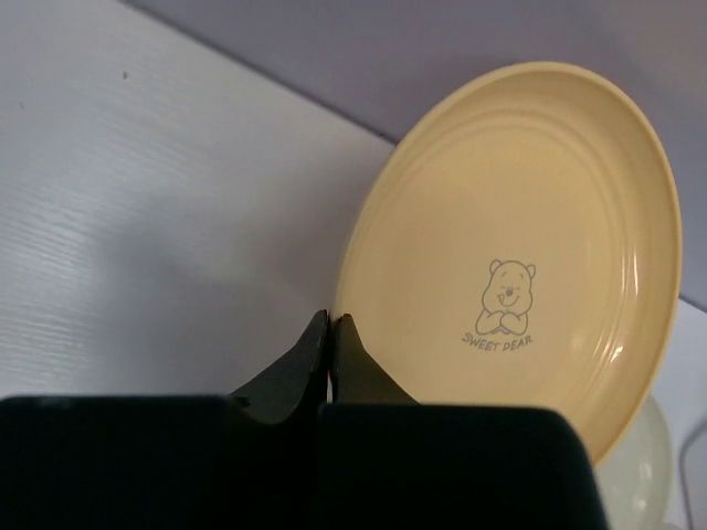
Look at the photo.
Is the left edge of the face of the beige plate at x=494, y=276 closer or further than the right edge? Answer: closer
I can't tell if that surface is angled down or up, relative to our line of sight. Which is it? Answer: down
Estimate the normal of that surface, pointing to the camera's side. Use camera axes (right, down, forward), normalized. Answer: x=0.38, y=0.17, z=-0.91
